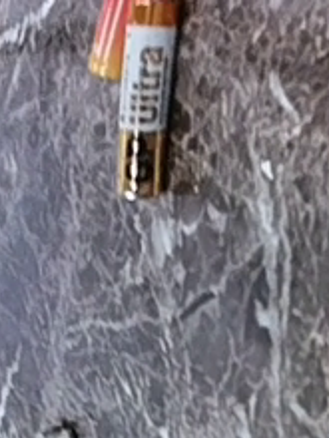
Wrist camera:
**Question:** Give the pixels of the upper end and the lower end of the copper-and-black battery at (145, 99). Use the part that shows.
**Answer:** (154, 0) and (138, 197)

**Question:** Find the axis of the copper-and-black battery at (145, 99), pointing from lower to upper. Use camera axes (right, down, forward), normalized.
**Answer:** [0.03, -0.95, -0.31]

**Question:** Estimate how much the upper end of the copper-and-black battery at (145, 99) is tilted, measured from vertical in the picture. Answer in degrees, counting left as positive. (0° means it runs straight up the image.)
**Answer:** -5

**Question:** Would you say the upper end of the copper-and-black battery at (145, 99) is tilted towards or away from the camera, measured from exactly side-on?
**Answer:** towards

